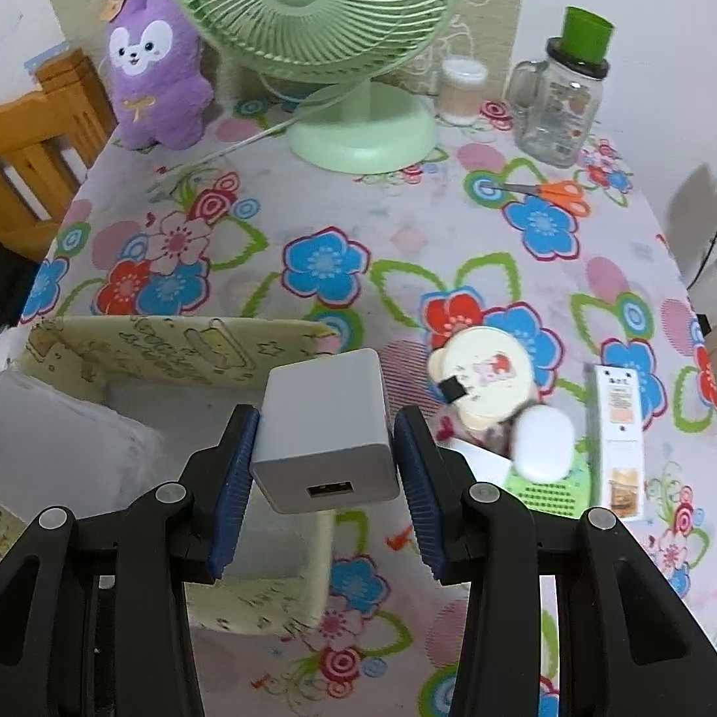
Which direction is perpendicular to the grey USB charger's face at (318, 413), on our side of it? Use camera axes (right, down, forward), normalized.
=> [-0.13, -0.79, -0.60]
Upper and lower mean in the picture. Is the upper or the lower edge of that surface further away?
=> Upper.
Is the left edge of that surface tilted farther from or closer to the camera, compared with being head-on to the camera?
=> Farther.
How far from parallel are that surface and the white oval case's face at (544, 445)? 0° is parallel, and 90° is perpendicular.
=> 31°.
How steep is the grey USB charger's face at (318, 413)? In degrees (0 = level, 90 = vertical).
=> 31°.
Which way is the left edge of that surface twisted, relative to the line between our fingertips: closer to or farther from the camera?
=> Farther.
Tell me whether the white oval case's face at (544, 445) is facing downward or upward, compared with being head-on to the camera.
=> Up.
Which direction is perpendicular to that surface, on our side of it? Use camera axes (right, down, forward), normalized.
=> [-0.02, -0.38, -0.93]
